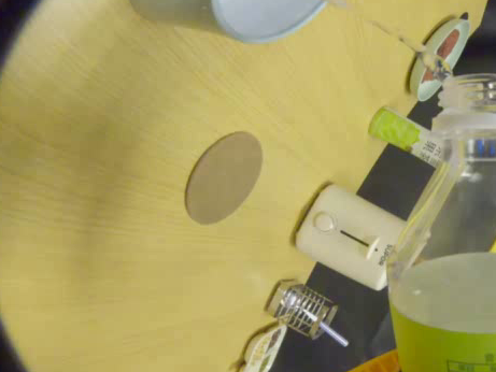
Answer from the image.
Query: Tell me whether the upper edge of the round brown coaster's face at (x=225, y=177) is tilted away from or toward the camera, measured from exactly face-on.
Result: toward
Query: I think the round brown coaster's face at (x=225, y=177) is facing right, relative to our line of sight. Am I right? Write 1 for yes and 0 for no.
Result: 1
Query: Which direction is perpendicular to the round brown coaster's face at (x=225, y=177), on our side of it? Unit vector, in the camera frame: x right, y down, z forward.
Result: (0.74, 0.45, -0.50)
